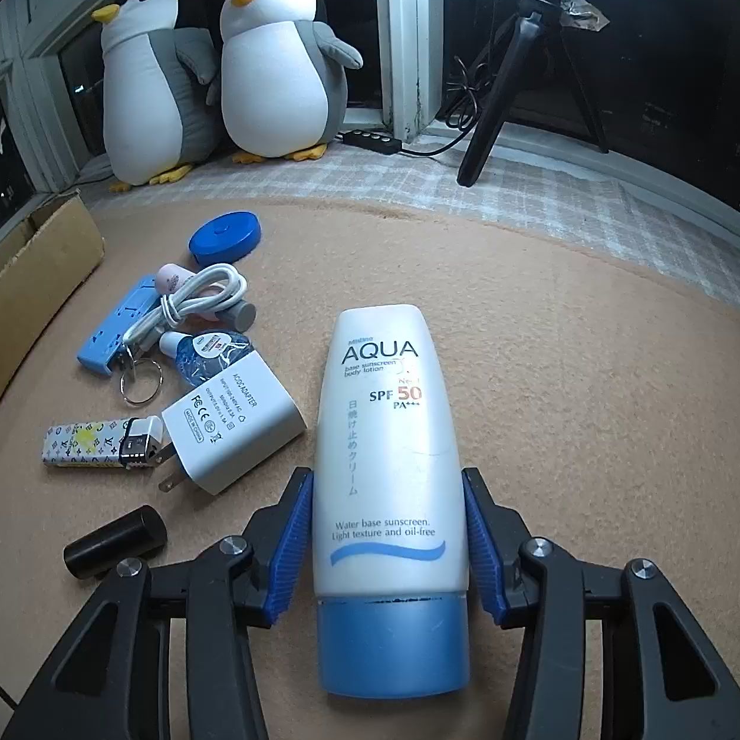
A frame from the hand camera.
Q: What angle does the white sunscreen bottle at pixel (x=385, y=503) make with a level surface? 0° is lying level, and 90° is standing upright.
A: 1°
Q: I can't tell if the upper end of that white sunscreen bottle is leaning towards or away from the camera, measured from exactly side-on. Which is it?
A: away
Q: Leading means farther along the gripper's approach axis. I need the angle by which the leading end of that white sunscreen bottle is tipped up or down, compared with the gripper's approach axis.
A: up by 41°
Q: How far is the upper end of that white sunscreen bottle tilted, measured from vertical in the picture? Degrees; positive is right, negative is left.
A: -2
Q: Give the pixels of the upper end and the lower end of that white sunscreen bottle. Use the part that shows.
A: (x=380, y=305) and (x=391, y=698)
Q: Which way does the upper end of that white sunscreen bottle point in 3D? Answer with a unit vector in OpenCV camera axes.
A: (0.00, -0.81, 0.59)
